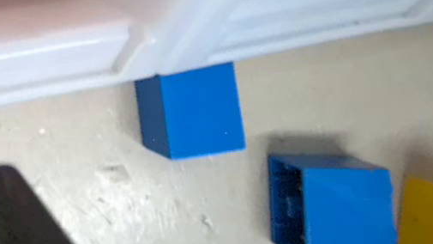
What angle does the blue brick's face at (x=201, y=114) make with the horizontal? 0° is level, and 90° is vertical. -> 1 degree
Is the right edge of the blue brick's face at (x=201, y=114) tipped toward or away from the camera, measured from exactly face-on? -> away from the camera
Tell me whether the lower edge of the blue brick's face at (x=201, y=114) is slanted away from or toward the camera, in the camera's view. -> away from the camera
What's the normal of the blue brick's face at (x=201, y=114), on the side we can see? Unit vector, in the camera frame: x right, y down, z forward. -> x=0.62, y=0.16, z=-0.77
